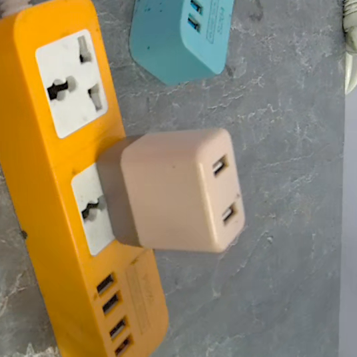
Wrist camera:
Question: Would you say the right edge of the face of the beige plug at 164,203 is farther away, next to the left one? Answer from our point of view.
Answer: no

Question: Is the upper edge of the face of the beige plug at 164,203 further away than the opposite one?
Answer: no

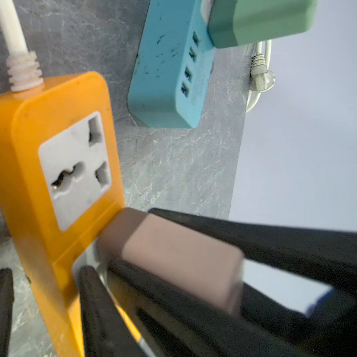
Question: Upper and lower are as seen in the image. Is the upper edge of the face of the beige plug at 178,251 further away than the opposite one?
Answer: yes

